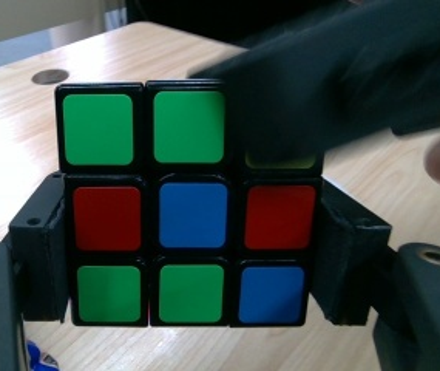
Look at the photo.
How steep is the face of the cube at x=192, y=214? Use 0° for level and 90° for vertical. 62 degrees
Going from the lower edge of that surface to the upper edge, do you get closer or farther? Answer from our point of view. closer
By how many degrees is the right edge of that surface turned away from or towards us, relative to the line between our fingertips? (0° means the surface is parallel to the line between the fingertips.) 4 degrees towards us
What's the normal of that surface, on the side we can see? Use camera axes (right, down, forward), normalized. [0.14, 0.24, -0.96]
